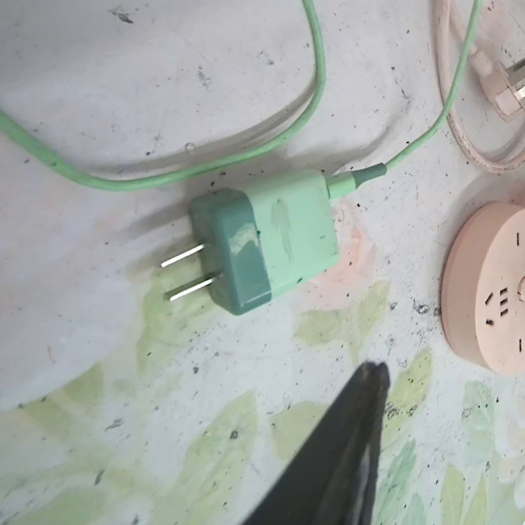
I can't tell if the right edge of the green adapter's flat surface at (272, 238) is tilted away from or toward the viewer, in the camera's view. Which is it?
Away from the viewer.
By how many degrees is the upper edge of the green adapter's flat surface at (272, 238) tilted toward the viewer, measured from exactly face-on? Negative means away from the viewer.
10
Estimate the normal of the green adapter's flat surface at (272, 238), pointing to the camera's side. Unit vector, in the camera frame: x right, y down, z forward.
x=0.42, y=0.19, z=-0.89
